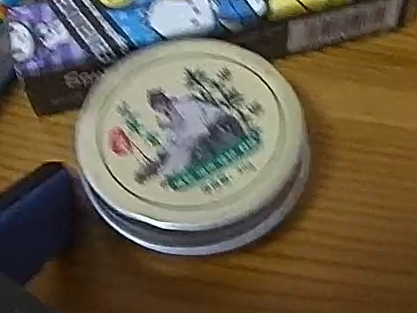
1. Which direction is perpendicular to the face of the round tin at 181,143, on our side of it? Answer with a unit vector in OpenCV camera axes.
(-0.08, -0.51, -0.86)
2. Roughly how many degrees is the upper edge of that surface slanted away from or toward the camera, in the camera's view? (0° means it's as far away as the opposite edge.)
Away from the camera by 32 degrees.
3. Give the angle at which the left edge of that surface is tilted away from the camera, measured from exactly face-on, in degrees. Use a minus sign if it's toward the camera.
8
